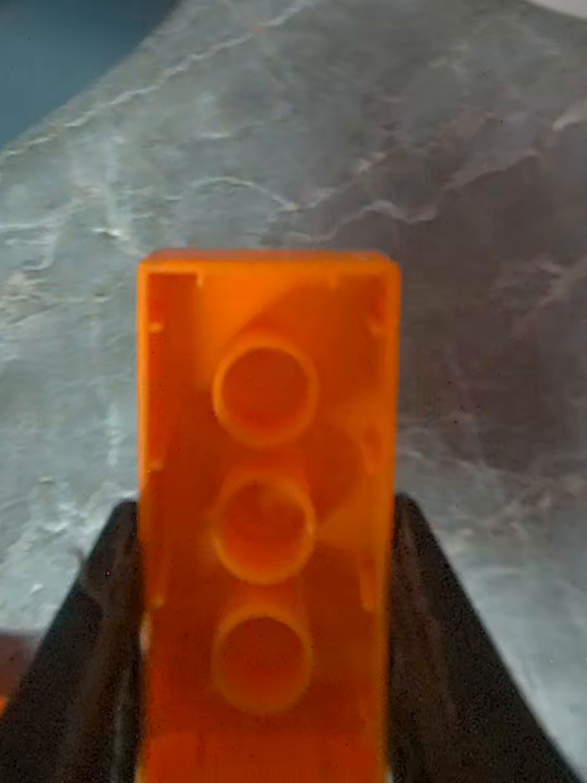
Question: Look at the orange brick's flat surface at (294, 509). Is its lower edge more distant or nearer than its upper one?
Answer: More distant

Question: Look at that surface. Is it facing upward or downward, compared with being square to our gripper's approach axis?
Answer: Up

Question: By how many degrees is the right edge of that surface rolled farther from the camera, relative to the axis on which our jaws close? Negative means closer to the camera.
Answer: -2

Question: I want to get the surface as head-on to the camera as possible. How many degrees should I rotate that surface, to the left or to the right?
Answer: Turn it left by 2°

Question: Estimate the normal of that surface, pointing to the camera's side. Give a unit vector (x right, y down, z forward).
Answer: [0.04, 0.27, -0.96]

